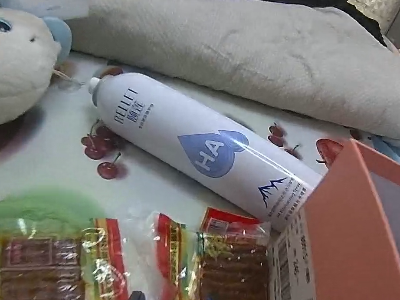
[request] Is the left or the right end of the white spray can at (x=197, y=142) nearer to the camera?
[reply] Right
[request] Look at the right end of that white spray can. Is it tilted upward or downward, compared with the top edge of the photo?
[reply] Down
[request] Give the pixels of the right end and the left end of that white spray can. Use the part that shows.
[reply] (x=301, y=209) and (x=90, y=81)
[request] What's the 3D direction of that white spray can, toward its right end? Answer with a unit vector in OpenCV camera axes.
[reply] (0.84, 0.52, -0.19)
